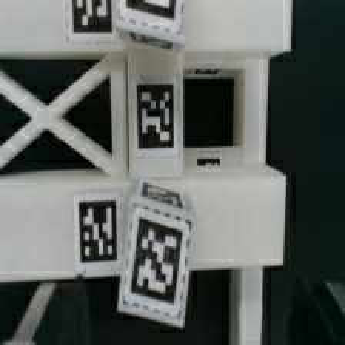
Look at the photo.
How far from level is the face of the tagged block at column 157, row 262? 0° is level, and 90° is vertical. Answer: 3°
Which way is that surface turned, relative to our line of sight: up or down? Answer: down
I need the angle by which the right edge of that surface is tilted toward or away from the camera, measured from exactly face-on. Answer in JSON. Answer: {"direction": "none", "degrees": 0}
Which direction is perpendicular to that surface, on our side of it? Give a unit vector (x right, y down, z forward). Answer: (0.06, 0.08, -0.99)
